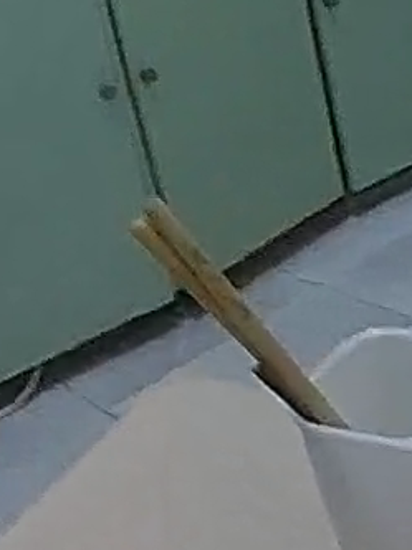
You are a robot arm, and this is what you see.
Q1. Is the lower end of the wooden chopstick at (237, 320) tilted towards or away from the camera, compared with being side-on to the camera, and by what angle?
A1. Away by 22 degrees.

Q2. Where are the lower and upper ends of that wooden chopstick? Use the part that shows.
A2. (335, 429) and (140, 209)

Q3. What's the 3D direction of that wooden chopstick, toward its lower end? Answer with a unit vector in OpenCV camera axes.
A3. [0.62, 0.71, 0.32]

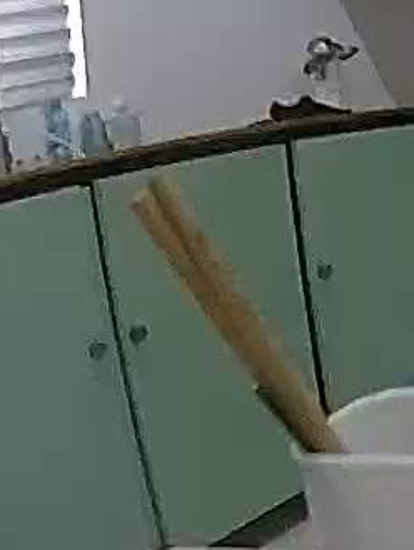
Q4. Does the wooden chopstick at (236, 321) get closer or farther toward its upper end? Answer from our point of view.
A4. Closer.

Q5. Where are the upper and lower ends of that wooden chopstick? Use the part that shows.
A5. (142, 184) and (333, 458)

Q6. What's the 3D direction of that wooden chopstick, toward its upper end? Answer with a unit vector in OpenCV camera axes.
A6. [-0.58, -0.81, -0.10]

